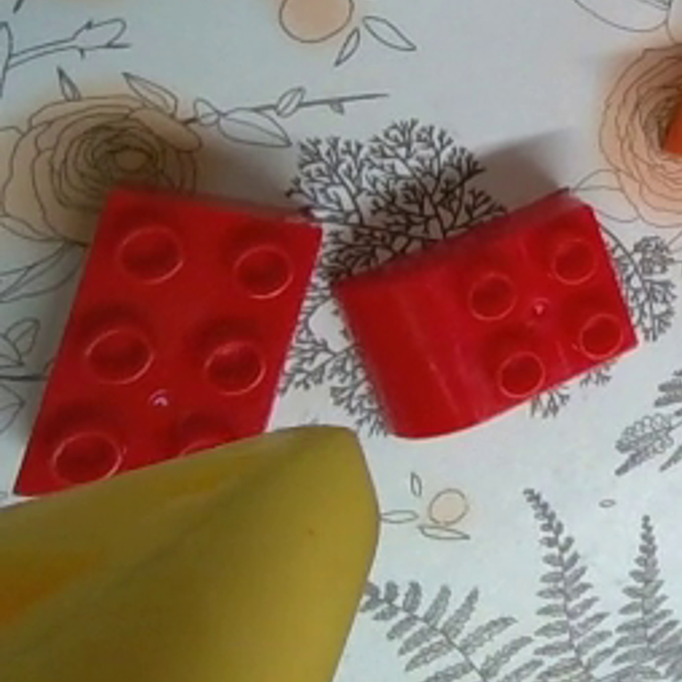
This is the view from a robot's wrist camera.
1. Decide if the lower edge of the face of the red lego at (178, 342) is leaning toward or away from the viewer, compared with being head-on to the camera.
away
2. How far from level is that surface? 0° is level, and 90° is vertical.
1°
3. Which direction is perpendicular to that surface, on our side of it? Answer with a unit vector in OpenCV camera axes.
[0.11, 0.24, -0.96]
